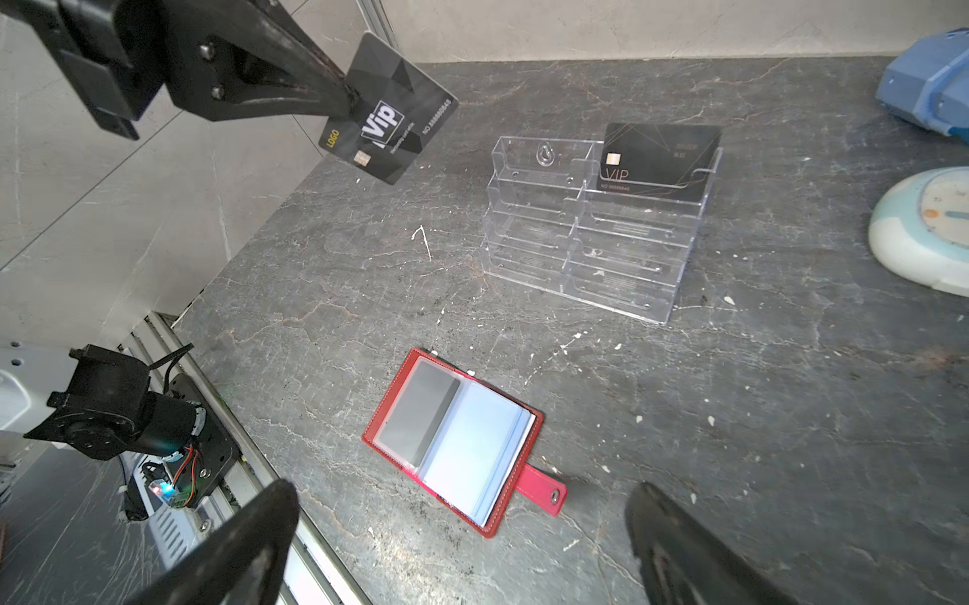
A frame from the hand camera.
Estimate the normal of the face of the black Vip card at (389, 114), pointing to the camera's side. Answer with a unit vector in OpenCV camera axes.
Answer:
x=-0.06, y=0.92, z=-0.39
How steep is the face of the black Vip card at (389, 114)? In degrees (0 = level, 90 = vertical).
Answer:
83 deg.
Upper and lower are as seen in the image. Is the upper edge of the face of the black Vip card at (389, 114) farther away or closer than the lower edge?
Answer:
Closer.
